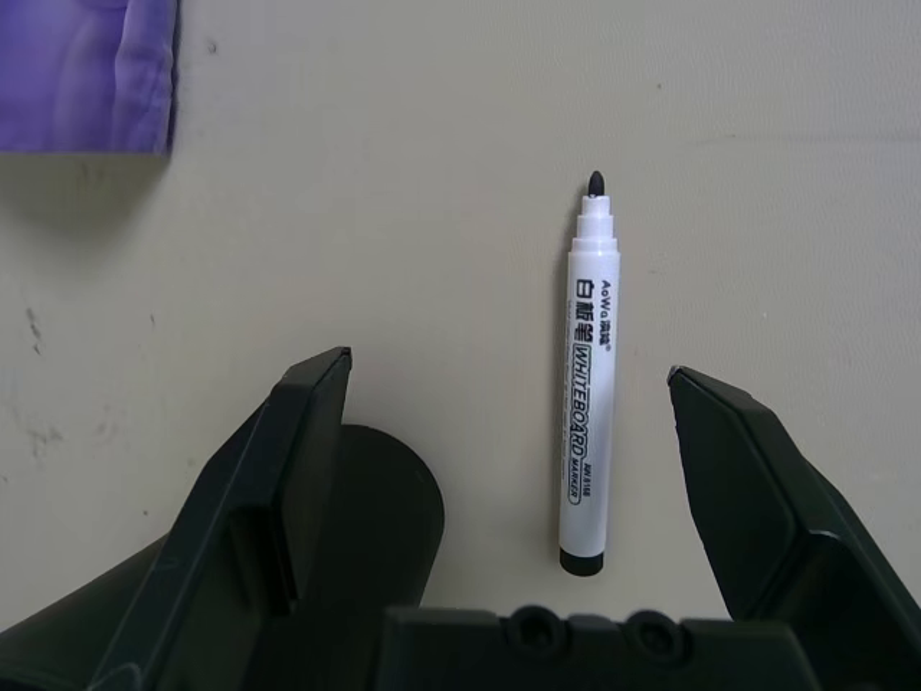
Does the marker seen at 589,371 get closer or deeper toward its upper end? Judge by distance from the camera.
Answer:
closer
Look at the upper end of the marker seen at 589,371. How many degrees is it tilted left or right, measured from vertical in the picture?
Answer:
right by 3°
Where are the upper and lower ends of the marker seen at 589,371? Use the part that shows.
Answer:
598,171 and 579,575
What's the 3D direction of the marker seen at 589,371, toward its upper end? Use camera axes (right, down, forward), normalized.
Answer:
(-0.02, -0.97, -0.25)
